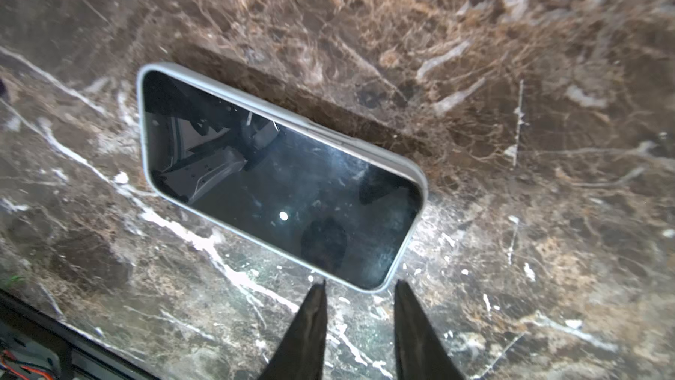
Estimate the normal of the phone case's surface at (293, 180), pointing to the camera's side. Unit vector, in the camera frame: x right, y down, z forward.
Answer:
(-0.31, 0.48, -0.82)
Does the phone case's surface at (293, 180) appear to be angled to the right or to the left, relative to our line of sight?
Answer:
to the left
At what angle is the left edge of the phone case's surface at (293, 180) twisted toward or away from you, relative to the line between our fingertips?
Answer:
14 degrees away from me
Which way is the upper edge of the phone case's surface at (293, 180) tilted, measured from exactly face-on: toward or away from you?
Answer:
toward me
